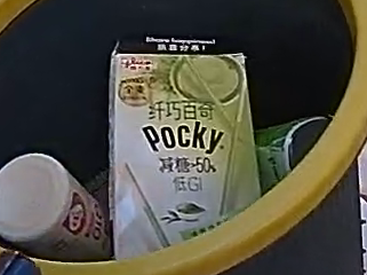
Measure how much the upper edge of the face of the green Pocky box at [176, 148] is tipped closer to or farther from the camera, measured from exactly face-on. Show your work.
Normal (right, down, forward): [0.05, -0.58, -0.82]
Result: farther by 34 degrees
